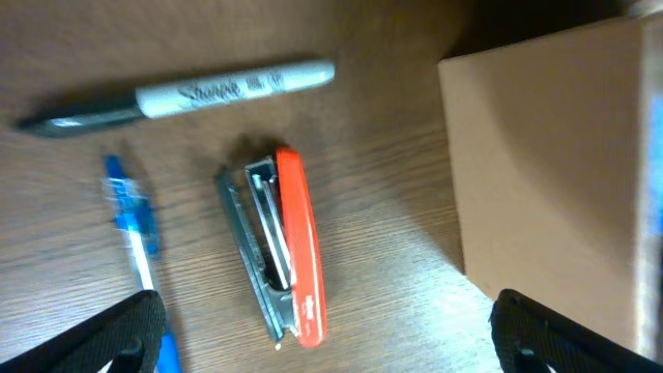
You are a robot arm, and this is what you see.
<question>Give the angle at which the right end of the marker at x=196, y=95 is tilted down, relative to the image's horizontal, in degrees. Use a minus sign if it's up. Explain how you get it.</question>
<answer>Ends: right x=334, y=68; left x=18, y=131
Result: -11</answer>
